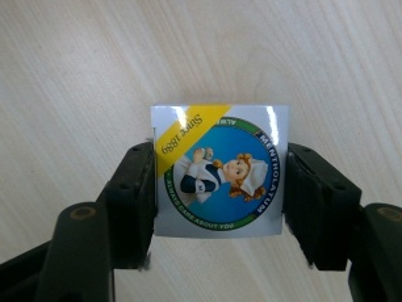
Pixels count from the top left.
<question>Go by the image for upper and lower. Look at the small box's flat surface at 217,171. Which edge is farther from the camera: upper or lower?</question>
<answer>lower</answer>
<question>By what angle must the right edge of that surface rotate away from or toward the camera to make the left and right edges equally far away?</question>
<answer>turn it toward the camera by 3°</answer>
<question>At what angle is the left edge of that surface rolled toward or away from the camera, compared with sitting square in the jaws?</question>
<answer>away by 2°</answer>
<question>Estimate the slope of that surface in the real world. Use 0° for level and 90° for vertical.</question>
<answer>8°</answer>
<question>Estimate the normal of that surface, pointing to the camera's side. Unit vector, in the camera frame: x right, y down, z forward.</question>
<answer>[0.00, 0.12, -0.99]</answer>
